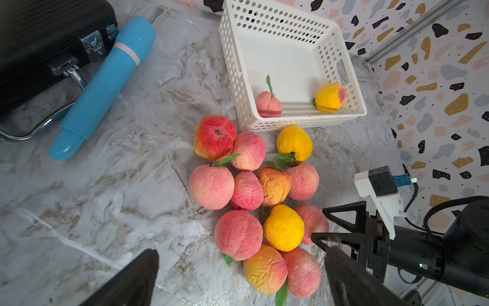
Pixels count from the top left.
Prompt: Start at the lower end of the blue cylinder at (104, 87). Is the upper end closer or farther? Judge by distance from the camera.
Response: Farther

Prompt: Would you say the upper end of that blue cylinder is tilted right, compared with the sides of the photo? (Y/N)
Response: Y

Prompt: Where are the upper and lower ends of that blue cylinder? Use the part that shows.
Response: (147, 21) and (57, 159)

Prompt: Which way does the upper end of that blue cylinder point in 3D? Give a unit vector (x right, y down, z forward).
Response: x=0.32, y=-0.89, z=0.32

